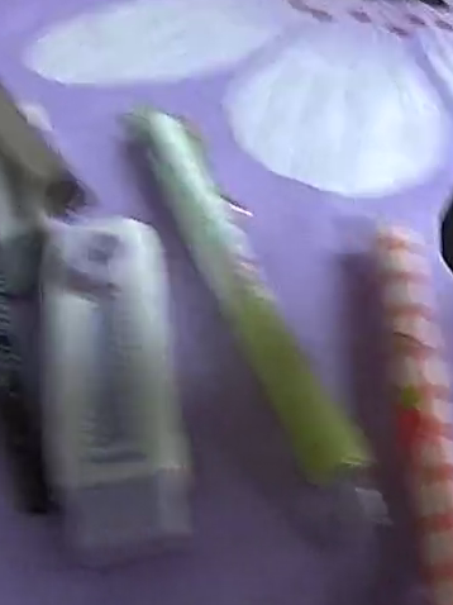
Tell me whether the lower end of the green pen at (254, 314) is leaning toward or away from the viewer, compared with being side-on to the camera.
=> Toward the viewer
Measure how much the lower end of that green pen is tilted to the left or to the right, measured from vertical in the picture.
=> To the right by 28°
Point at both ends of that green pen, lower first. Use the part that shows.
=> (368, 522) and (147, 104)
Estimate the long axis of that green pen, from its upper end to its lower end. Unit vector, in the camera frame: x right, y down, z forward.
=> [0.38, 0.73, -0.57]
